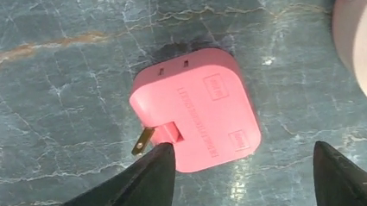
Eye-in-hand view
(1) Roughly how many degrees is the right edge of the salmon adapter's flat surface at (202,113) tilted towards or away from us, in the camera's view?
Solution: 4 deg away
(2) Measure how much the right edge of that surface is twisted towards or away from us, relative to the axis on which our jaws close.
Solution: 8 deg away
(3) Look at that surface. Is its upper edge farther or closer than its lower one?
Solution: closer
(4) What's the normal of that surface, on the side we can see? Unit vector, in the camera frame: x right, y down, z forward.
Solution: (0.01, 0.60, -0.80)
